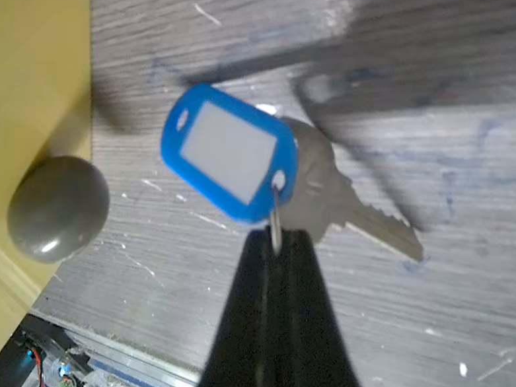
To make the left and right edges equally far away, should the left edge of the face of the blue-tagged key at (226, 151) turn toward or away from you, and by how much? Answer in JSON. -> {"turn": "toward", "degrees": 31}
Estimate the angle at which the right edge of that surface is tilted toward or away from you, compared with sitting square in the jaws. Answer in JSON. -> {"direction": "toward", "degrees": 23}
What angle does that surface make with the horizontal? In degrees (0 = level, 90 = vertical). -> 52 degrees
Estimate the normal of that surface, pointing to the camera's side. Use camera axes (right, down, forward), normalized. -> (-0.46, 0.03, -0.89)
